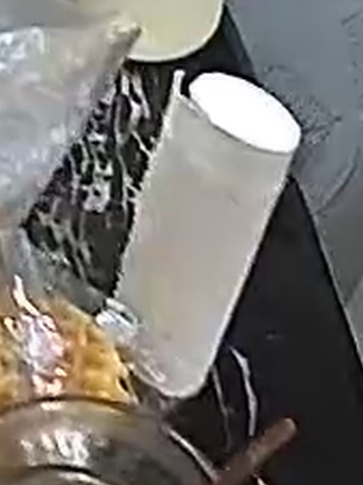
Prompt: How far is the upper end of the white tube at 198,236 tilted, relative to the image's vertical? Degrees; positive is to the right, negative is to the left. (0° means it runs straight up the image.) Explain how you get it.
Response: Ends: upper 241,77; lower 149,394
Result: 16

